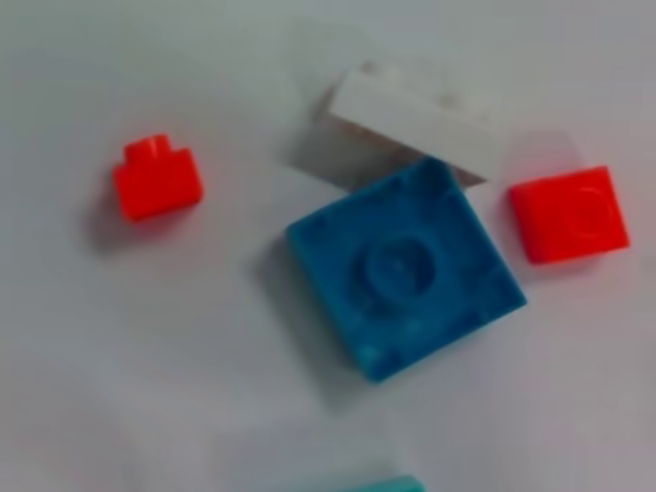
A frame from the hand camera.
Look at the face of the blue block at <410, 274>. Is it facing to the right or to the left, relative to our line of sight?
to the right

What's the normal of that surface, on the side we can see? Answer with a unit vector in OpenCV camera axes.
x=0.08, y=0.03, z=-1.00

